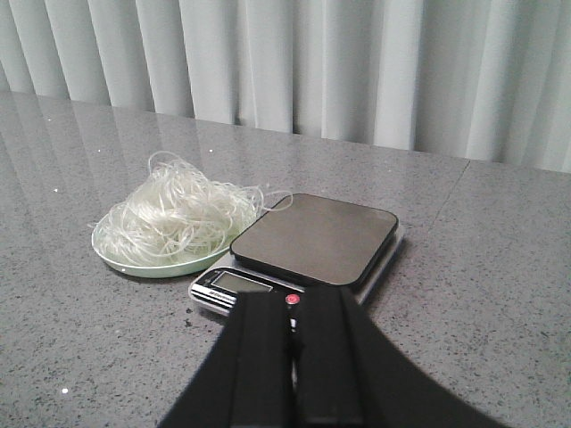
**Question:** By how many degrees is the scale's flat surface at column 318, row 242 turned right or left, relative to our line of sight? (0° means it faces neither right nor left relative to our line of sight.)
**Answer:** left by 1°

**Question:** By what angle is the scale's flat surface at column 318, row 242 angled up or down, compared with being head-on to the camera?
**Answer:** up by 57°

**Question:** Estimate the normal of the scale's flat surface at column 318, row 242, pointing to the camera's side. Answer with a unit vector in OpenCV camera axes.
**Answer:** [-0.05, -0.87, -0.49]

